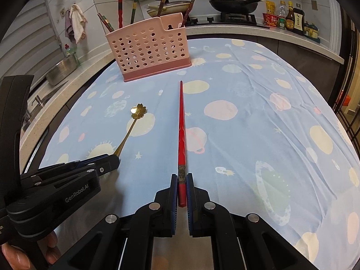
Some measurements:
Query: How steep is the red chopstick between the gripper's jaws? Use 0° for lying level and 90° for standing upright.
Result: 5°.
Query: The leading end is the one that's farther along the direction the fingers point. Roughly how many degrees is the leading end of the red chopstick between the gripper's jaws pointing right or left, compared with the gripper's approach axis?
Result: Left by 1°.
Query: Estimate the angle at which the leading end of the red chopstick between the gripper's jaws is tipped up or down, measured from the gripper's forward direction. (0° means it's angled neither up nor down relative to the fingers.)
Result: Up by 33°.
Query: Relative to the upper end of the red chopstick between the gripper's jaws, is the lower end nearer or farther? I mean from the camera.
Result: Nearer.
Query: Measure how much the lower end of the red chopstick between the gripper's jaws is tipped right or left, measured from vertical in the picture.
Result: 0°.
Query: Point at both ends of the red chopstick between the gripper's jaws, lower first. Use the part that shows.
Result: 182,207 and 181,80
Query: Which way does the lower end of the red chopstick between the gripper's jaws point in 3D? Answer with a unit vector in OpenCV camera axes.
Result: [0.00, 0.70, -0.71]
